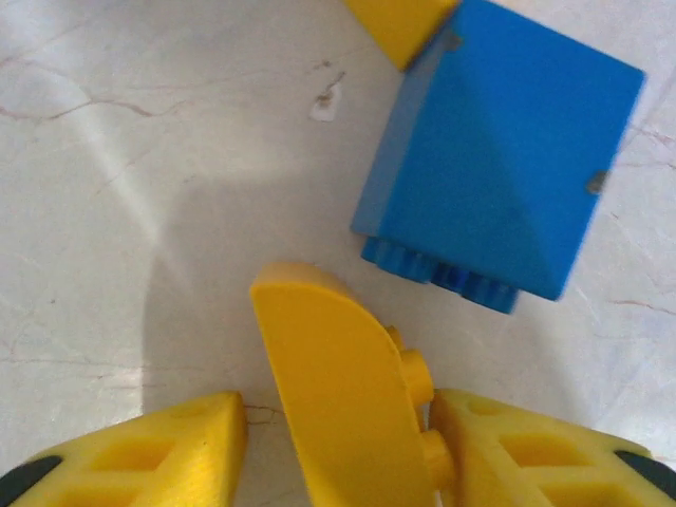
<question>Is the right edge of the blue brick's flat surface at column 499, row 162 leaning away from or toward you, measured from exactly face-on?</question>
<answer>Away from me</answer>
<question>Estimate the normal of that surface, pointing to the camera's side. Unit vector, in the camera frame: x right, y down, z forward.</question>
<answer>[0.10, 0.07, -0.99]</answer>
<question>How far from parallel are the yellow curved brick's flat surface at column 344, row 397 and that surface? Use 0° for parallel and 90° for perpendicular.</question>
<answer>8°</answer>
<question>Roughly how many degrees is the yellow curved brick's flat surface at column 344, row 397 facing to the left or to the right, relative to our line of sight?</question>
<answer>1° to the left</answer>
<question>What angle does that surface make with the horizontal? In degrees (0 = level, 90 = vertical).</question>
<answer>9°</answer>
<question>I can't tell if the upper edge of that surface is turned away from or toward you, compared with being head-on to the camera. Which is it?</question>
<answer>Toward me</answer>
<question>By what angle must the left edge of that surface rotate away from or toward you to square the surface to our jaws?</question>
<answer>Turn it 3° toward me</answer>
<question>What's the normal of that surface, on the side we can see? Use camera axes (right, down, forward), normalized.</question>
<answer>[-0.03, 0.14, -0.99]</answer>
